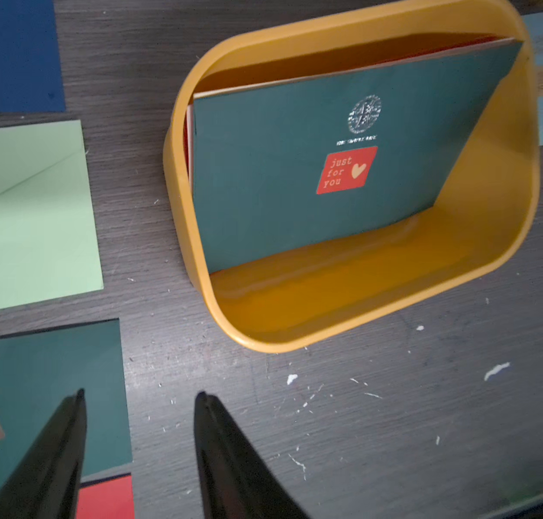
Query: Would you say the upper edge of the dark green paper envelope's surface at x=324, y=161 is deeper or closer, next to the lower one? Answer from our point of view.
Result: Closer
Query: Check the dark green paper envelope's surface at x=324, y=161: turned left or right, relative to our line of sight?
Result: Right
